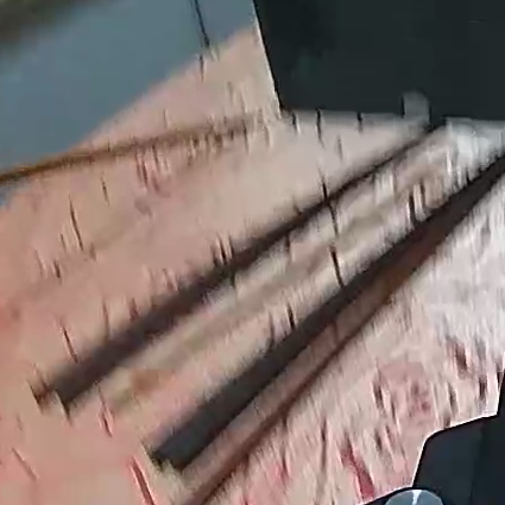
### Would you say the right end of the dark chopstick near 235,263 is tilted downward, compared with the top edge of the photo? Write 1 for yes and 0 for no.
0

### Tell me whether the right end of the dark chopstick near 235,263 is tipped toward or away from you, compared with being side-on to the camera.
Away from me

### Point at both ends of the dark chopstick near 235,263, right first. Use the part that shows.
437,127 and 42,406

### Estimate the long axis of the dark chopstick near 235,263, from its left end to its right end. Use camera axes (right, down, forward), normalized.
(0.77, -0.52, 0.37)

